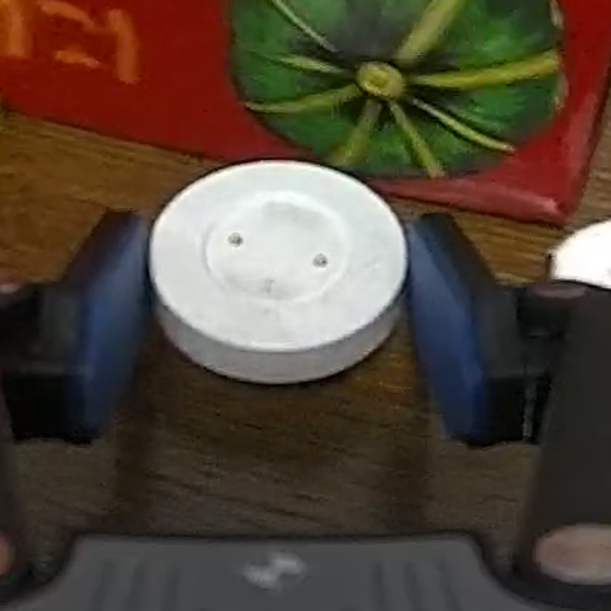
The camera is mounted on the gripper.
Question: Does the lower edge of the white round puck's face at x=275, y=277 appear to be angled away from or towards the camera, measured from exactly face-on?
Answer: Towards

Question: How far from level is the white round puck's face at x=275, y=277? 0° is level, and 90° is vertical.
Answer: 4 degrees

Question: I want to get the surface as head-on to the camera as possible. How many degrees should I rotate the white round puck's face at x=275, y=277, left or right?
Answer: Turn it 1 degree left

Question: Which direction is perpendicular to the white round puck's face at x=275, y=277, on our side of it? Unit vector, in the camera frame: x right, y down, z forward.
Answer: x=0.03, y=-0.58, z=-0.81

